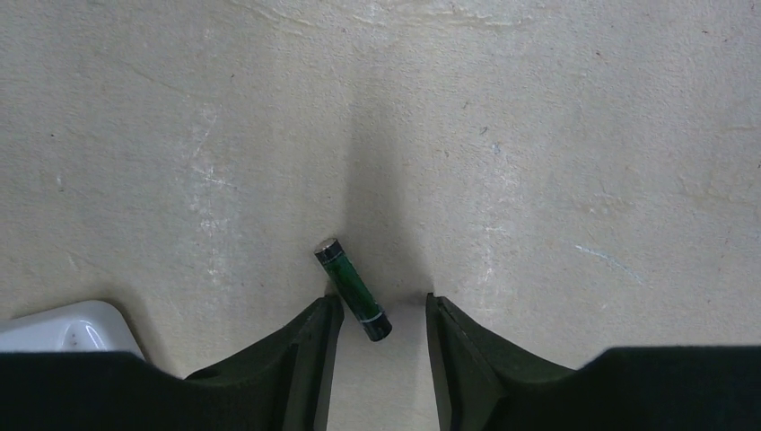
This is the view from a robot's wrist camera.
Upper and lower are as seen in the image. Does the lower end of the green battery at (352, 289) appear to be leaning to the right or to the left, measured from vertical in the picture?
To the right
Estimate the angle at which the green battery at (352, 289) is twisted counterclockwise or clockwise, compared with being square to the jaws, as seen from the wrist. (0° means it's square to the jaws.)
Counterclockwise by 32 degrees
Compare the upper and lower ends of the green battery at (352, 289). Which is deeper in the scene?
The lower end
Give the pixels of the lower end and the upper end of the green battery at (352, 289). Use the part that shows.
(384, 337) and (322, 242)
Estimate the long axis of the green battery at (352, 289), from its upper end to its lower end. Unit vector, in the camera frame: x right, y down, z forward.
[0.49, 0.83, 0.27]
